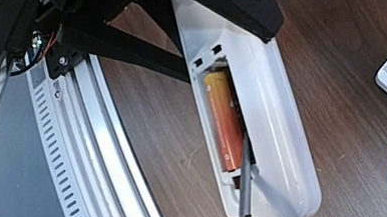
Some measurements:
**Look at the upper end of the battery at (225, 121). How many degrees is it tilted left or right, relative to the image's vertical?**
Left by 10 deg

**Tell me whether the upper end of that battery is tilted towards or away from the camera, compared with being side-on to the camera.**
Away

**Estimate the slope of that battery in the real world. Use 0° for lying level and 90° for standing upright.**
6 deg

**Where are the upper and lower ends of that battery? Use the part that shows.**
(216, 71) and (235, 170)

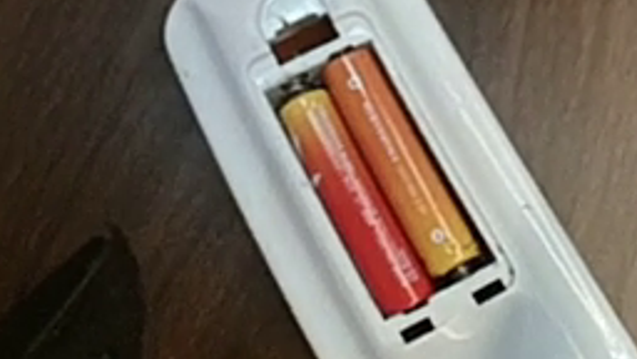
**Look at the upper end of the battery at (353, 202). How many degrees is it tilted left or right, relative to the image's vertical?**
Left by 28 deg

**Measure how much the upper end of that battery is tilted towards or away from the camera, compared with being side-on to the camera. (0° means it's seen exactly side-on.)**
Away by 8 deg

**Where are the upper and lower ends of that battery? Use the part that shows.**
(298, 95) and (410, 307)

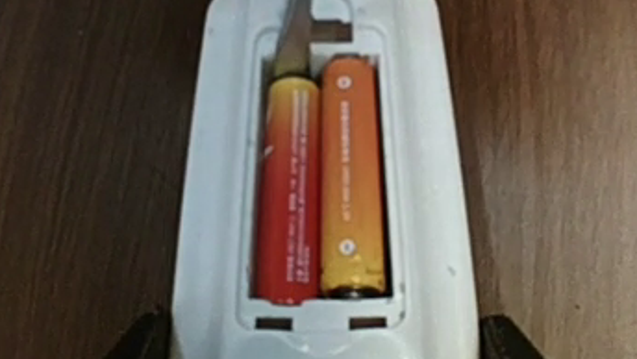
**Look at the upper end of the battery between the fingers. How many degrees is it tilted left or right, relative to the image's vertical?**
Left by 2 deg

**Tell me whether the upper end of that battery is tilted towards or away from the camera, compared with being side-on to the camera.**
Away

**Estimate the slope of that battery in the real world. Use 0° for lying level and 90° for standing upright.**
14 deg

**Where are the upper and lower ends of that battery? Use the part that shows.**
(348, 57) and (355, 296)

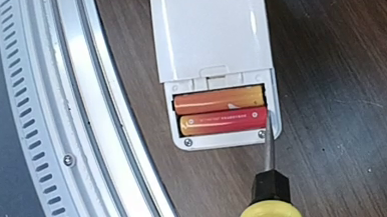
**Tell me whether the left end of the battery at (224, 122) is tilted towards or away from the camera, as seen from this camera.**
Away

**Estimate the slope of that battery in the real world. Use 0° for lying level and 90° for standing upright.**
2 deg

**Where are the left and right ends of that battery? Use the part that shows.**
(180, 126) and (267, 117)

